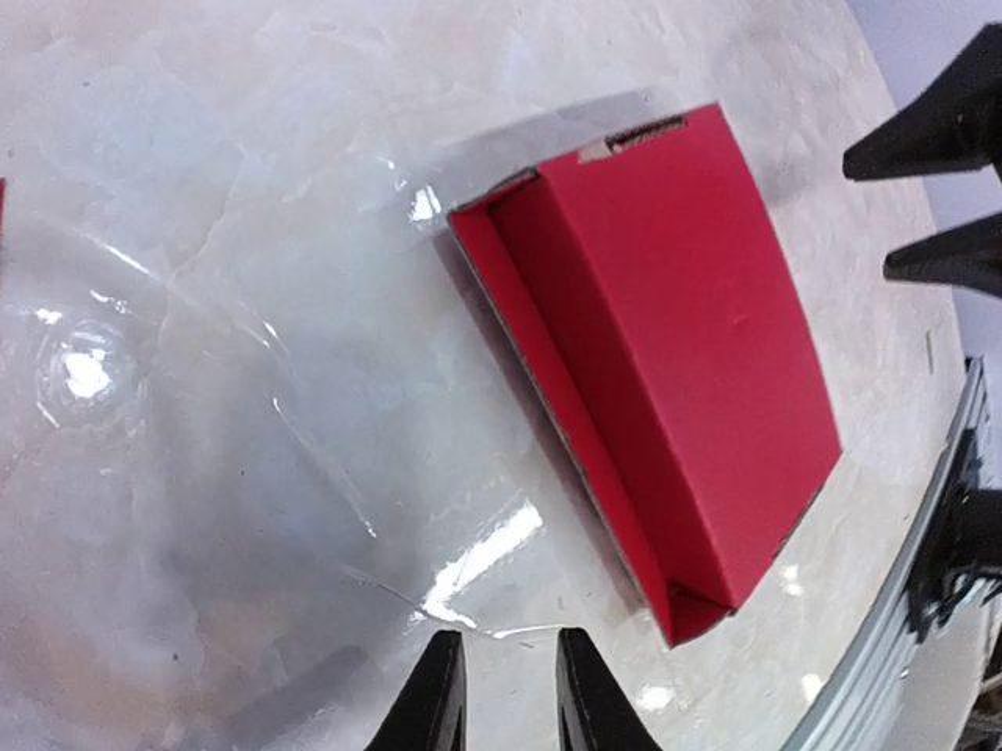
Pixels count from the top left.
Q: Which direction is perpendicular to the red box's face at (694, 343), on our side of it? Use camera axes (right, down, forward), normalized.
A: (0.48, -0.05, -0.88)
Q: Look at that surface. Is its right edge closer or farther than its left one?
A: Farther
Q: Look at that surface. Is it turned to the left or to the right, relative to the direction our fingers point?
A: Right
